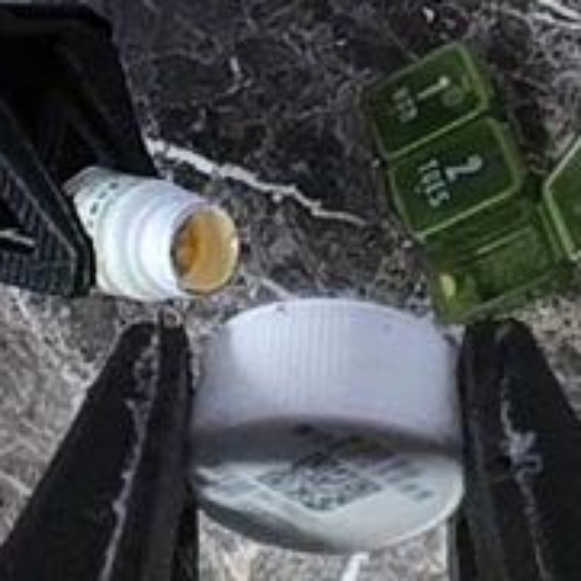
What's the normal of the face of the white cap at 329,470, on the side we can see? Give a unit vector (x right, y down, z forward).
x=-0.04, y=0.73, z=-0.69
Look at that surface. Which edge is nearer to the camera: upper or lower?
The upper edge.
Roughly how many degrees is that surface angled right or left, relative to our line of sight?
1° left.
